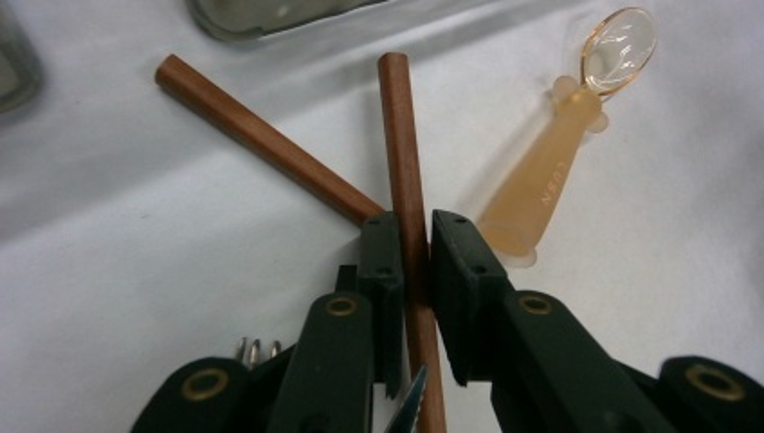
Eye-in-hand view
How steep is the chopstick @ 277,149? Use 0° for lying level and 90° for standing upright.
0°

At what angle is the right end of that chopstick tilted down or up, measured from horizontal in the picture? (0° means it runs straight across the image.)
down by 35°

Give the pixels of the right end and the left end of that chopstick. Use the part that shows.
376,219 and 159,66

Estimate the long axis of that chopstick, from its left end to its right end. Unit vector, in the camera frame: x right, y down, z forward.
x=0.78, y=0.56, z=0.27

